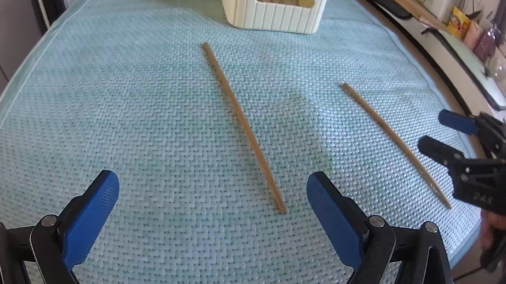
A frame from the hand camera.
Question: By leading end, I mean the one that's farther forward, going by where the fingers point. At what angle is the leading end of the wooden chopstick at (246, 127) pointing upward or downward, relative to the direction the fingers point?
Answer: 34° up

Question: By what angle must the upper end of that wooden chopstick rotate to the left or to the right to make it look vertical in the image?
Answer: Turn it 25° right

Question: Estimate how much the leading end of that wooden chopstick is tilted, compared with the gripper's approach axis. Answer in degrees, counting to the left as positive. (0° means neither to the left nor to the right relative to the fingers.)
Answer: 19

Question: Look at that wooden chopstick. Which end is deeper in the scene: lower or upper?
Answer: Upper

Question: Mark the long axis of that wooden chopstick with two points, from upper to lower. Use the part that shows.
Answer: (204, 42) and (285, 213)

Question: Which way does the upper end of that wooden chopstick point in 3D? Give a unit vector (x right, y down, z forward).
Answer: x=-0.38, y=-0.81, z=0.45

